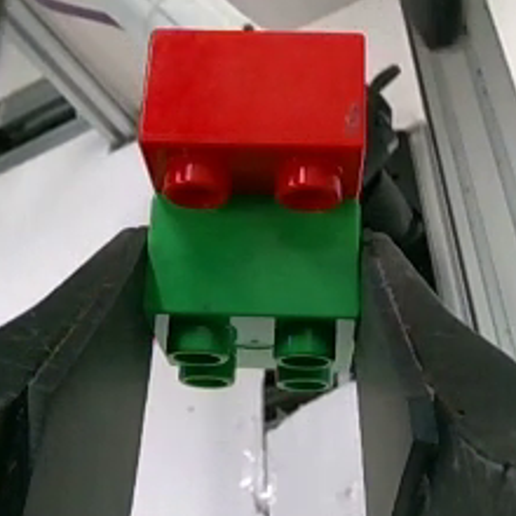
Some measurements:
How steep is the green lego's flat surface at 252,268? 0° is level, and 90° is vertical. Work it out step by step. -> Normal (right, down, forward): (-0.09, -0.26, -0.96)
Up: (-0.51, -0.56, -0.65)
Result: 35°.
